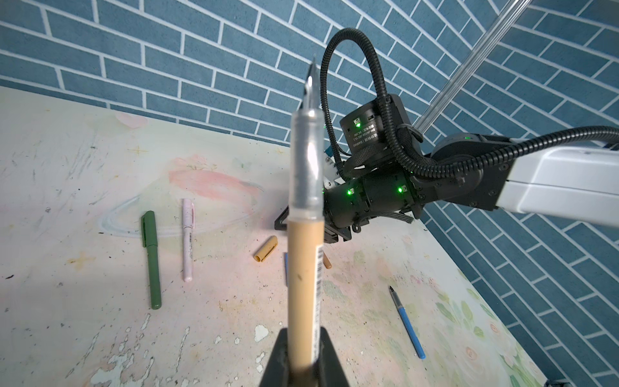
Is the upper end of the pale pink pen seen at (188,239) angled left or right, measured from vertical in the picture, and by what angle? 1° right
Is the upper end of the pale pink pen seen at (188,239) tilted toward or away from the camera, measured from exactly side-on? away from the camera
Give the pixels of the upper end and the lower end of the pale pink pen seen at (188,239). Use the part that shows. (189,198) and (187,281)
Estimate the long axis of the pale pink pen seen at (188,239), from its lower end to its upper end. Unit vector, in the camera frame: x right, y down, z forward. [-0.31, -0.71, 0.63]
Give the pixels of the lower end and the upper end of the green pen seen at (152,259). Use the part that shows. (157,308) and (147,210)
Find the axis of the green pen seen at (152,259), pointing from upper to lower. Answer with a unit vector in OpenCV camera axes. [0.45, 0.71, -0.53]
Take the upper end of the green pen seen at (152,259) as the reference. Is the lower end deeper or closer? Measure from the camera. closer
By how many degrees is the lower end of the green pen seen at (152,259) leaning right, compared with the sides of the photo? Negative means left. 6
